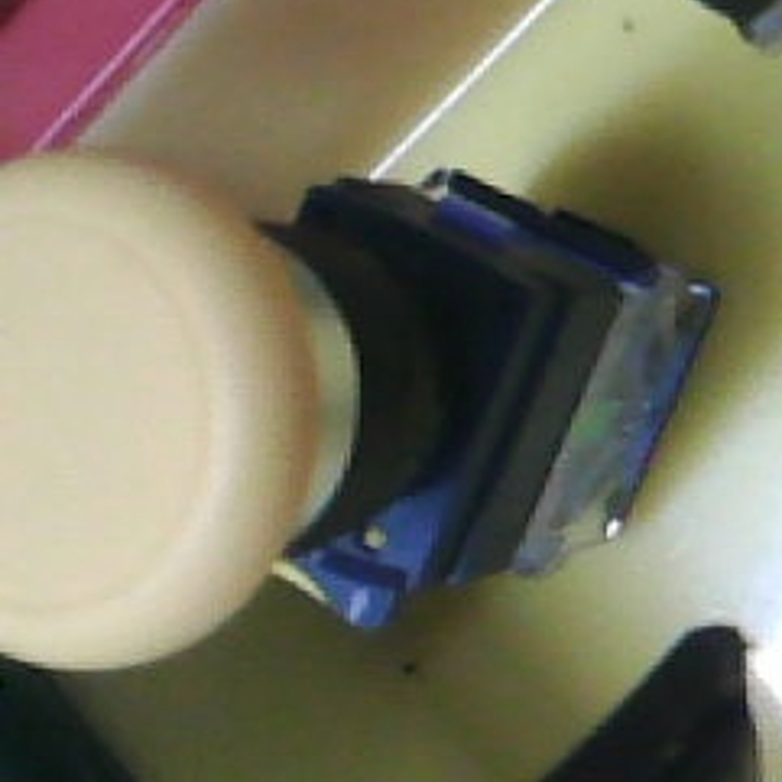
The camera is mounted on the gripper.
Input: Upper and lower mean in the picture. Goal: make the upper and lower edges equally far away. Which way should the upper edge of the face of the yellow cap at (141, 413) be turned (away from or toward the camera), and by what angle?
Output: Turn it away from the camera by 4 degrees.
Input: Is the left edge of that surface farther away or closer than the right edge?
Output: Farther away.
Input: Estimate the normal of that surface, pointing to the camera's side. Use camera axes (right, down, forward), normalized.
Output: [-0.53, 0.05, -0.85]
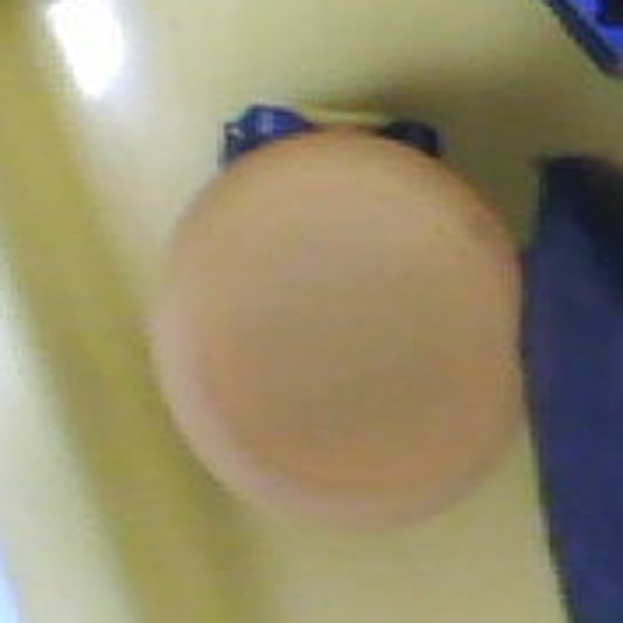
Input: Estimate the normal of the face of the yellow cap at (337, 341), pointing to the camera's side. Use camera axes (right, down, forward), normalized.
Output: [0.04, 0.08, -1.00]
